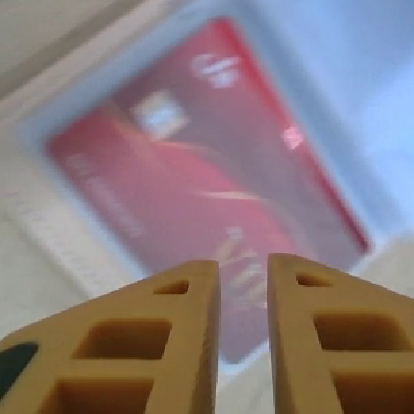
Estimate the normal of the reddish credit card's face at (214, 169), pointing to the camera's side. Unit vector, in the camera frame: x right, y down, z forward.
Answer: x=0.26, y=0.40, z=-0.88
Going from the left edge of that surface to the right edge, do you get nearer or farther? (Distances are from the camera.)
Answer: Farther
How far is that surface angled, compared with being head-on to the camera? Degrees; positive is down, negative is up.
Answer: 21
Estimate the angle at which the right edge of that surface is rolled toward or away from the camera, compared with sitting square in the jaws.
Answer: 18 deg away from the camera
